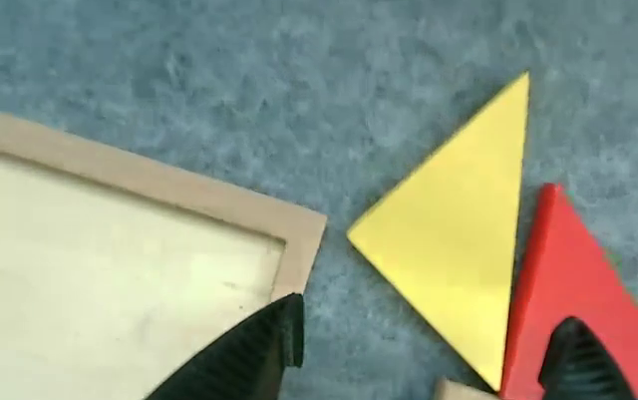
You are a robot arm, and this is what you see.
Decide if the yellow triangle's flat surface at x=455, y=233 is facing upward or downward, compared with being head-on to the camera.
Down.

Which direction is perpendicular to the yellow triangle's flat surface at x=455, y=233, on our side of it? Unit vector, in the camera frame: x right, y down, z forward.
[-0.04, 0.11, -0.99]

